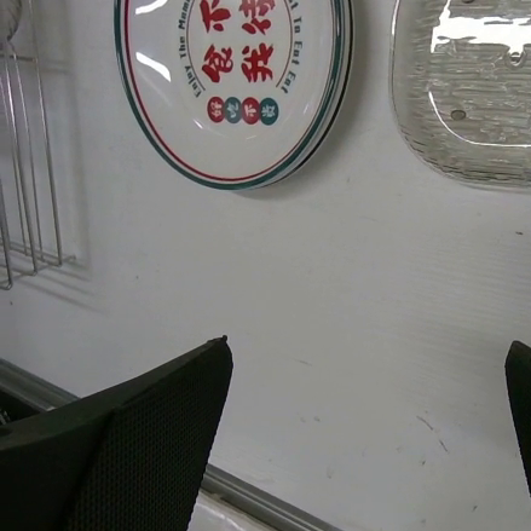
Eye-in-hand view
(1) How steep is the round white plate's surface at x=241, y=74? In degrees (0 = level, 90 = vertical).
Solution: 1 degree
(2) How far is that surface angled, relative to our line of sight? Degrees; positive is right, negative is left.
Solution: -42
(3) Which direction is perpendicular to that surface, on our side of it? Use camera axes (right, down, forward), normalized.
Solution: [-0.64, 0.18, -0.75]
